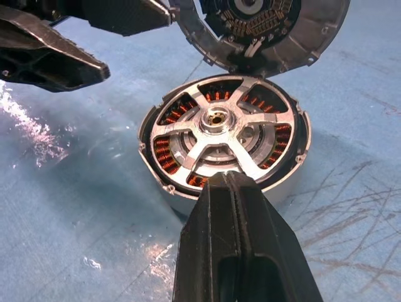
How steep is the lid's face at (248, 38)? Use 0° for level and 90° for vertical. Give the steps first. Normal (right, down, forward): x=-0.44, y=0.72, z=-0.53
Up: x=-0.08, y=-0.60, z=-0.80
Result: 89°
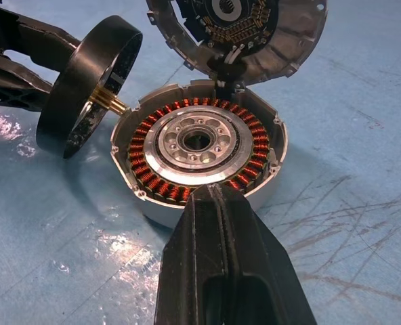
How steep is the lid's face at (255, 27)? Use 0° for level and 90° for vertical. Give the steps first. Normal (right, down, forward): x=-0.53, y=0.69, z=-0.49
Up: x=0.01, y=-0.59, z=-0.81
Result: 89°
